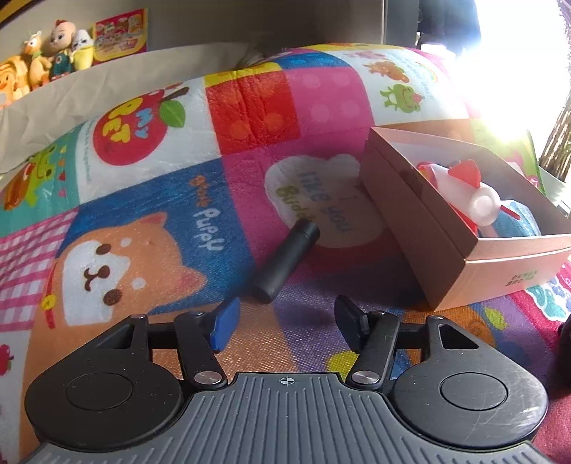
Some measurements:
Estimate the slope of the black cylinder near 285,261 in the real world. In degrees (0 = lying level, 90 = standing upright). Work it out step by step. Ends: upper 315,223; lower 254,298
Axis, lower to upper (right, down, forward): x=0.52, y=-0.58, z=0.63
Up: x=0.03, y=-0.78, z=-0.62
Result: 5°
